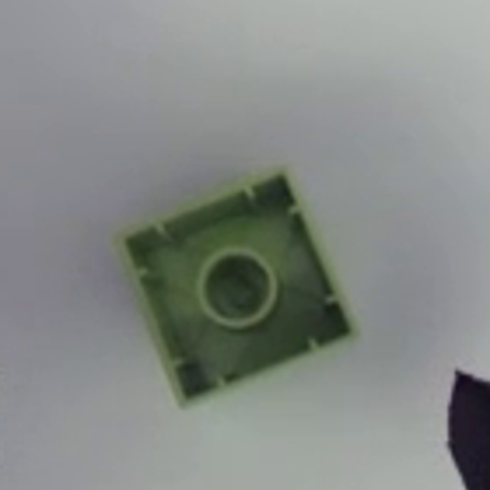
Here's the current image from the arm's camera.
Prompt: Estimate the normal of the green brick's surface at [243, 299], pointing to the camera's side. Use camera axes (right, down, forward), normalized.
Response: x=-0.15, y=-0.16, z=-0.98

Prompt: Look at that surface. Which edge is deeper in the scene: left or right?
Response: the left edge

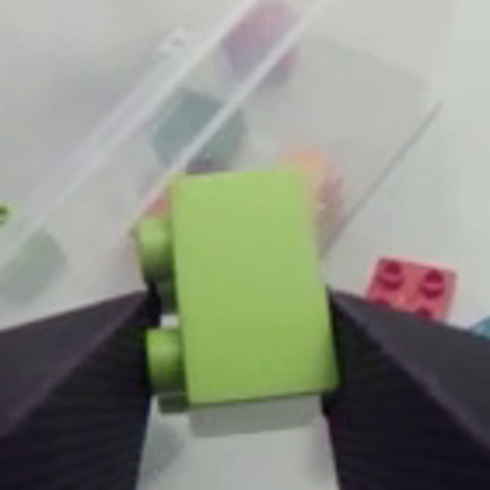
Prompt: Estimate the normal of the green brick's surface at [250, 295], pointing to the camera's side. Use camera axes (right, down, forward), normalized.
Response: x=0.03, y=-0.25, z=-0.97

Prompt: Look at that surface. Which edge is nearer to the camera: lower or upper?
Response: the lower edge

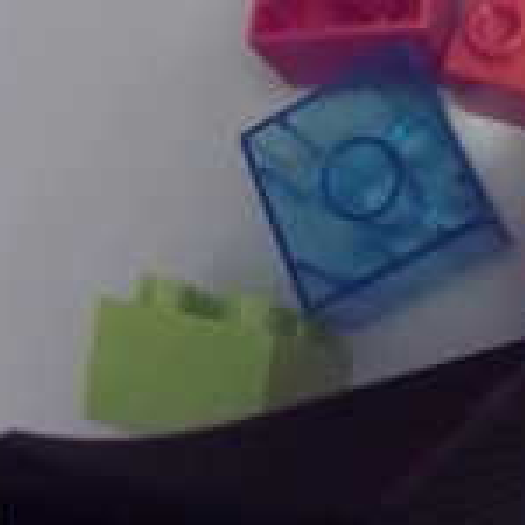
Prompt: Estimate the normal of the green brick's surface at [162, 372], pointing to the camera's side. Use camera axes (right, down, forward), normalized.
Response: x=-0.43, y=-0.16, z=-0.89

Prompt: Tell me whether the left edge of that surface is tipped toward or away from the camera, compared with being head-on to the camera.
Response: away from the camera

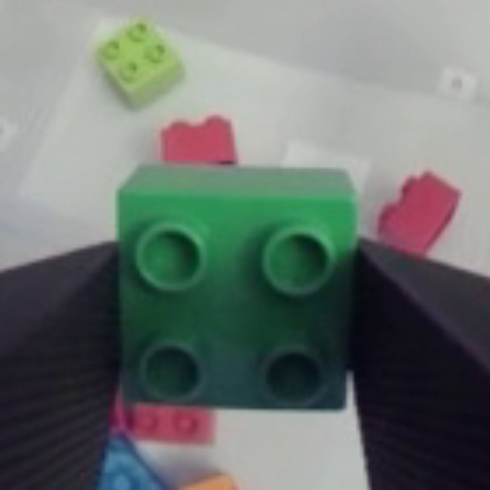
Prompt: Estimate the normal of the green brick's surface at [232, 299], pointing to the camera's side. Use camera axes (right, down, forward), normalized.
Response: x=-0.02, y=0.30, z=-0.95

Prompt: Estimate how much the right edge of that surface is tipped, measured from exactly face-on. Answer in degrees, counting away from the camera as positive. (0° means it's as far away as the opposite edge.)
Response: -2

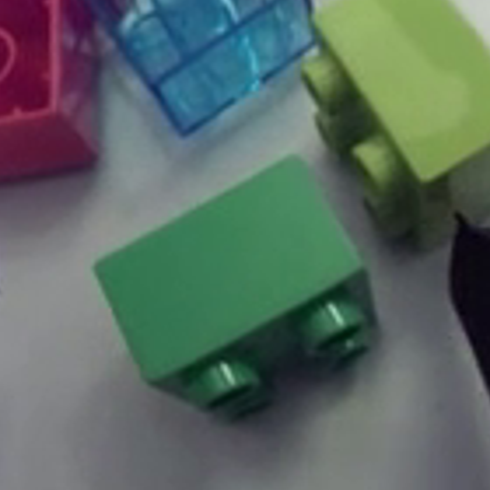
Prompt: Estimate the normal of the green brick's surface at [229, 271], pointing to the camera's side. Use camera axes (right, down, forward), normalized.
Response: x=-0.19, y=-0.30, z=-0.93

